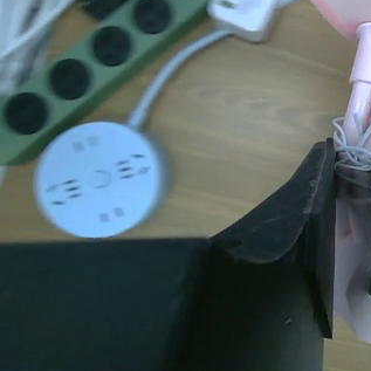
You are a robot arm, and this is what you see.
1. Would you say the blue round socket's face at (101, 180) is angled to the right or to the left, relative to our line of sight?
to the left
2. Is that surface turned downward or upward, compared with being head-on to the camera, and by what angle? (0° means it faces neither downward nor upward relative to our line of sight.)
4° downward
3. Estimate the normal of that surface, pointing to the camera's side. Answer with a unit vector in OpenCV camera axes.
(-0.24, 0.08, -0.97)
